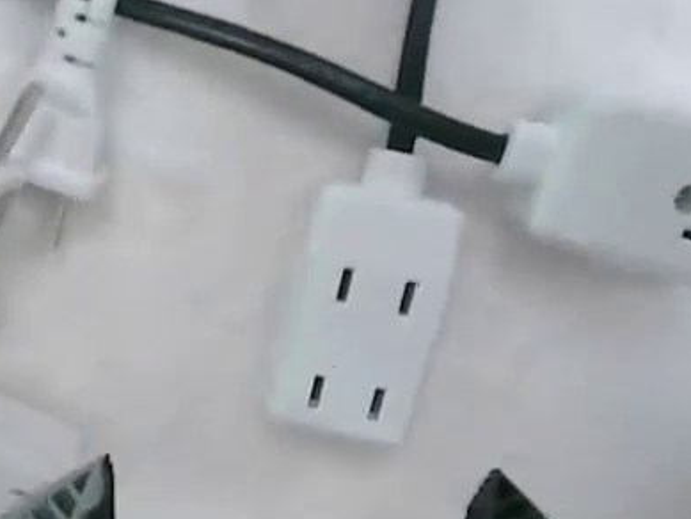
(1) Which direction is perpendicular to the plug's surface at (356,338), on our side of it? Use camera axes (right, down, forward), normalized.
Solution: [0.12, 0.18, -0.98]
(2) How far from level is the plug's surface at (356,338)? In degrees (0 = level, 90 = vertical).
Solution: 4°
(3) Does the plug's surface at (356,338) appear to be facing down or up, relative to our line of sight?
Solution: Down
